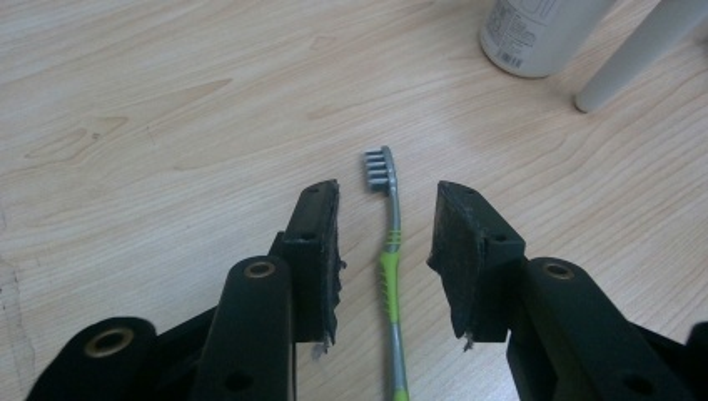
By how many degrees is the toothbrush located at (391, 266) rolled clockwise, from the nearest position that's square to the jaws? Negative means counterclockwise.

0

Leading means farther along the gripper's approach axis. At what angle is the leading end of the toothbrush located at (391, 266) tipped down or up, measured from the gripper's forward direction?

Up by 47°

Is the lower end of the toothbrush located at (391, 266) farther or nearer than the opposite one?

Nearer

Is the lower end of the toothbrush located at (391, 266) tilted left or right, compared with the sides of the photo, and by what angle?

Right by 3°

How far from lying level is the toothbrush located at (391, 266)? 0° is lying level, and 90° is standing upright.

2°

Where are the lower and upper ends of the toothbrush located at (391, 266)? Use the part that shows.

(398, 400) and (386, 147)

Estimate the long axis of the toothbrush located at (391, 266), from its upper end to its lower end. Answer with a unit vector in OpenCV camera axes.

x=0.00, y=0.90, z=-0.43

